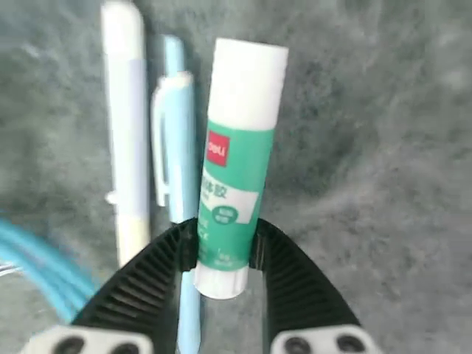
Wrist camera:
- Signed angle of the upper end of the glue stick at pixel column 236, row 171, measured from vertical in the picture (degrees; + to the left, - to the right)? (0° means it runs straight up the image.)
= -8
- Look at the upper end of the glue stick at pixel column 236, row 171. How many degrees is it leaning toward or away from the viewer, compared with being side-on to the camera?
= 29° toward
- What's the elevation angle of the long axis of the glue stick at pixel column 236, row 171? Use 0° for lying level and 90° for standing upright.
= 4°
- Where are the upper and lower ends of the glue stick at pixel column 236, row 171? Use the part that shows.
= column 253, row 42 and column 218, row 299
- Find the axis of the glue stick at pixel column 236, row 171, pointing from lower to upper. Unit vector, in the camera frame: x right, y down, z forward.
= [0.12, -0.89, -0.44]
